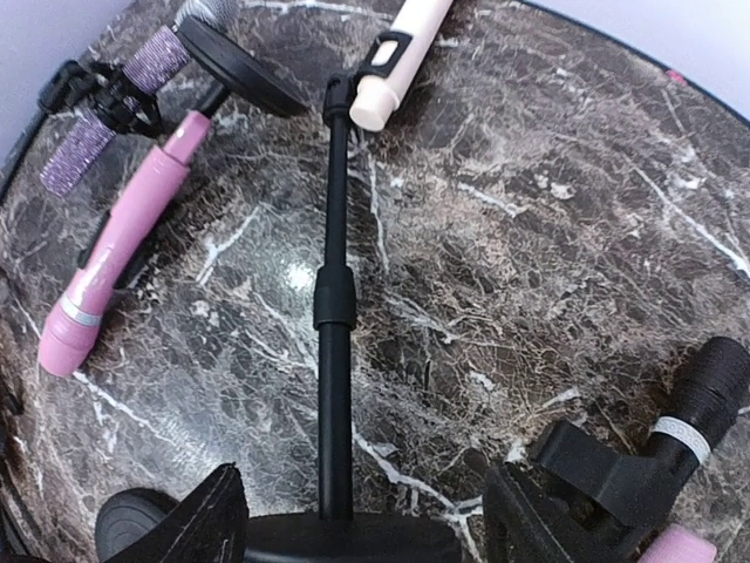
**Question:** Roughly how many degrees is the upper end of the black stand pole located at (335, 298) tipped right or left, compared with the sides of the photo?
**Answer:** 1 deg right.

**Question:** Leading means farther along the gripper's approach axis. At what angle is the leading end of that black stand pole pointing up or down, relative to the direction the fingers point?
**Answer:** 40 deg up.

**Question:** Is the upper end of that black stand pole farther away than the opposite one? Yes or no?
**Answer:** Yes.

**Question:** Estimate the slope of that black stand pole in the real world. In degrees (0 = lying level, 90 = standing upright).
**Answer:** 9 deg.

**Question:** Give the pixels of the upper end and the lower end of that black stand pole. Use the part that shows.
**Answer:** (342, 75) and (334, 520)

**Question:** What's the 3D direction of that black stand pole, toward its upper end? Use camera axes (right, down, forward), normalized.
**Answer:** (-0.02, -0.91, 0.42)

